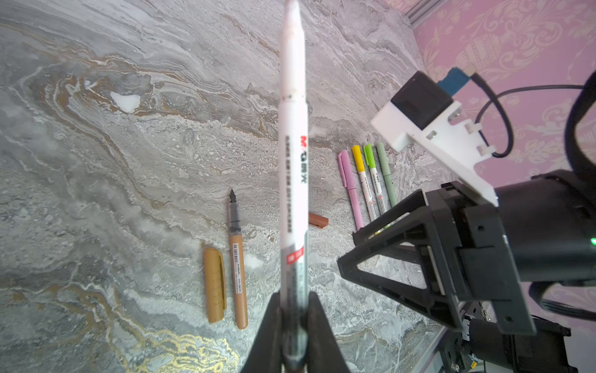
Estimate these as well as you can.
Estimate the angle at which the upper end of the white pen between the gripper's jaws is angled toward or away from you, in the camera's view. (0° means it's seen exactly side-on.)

9 degrees toward

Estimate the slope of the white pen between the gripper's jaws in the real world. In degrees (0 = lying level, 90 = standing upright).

17 degrees

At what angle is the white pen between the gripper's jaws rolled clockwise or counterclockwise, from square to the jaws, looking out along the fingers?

0 degrees

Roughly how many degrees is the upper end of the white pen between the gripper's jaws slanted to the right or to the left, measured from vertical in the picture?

0 degrees

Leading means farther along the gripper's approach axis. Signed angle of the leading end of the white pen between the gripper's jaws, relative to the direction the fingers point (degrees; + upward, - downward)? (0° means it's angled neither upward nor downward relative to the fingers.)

68

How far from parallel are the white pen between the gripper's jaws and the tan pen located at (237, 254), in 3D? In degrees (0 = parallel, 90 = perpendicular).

18 degrees

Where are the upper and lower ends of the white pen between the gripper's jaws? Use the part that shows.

(293, 0) and (293, 370)

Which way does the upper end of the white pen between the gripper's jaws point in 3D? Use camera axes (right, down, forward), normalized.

x=0.00, y=-1.00, z=-0.10

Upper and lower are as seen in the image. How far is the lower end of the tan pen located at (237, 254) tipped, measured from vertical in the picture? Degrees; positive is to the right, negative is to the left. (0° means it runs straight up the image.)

4

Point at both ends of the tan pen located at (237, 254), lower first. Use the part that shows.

(242, 329) and (232, 189)

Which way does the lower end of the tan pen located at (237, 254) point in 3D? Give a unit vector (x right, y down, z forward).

x=0.14, y=0.98, z=-0.17

